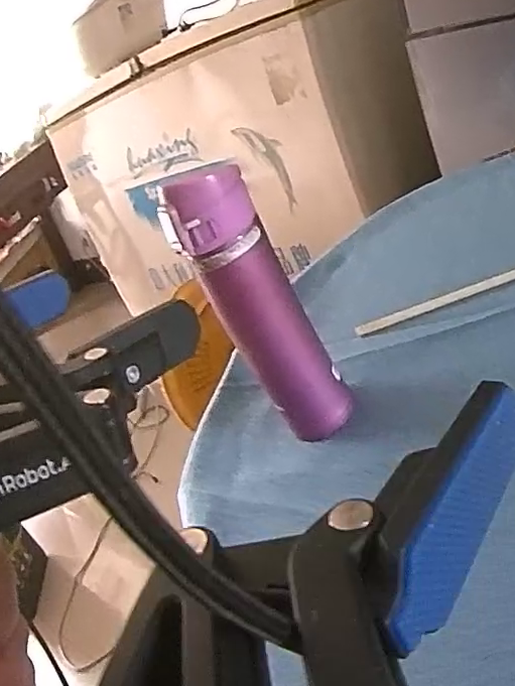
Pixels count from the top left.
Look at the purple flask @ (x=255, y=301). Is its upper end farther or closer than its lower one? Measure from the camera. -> Closer.
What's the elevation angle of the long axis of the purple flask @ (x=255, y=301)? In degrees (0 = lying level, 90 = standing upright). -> 89°.
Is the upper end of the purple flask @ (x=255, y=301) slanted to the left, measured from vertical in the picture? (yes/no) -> Yes.
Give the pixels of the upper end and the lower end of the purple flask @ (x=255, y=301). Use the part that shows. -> (x=191, y=163) and (x=334, y=432)
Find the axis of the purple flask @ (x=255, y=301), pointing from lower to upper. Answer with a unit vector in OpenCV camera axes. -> x=-0.48, y=-0.75, z=-0.46
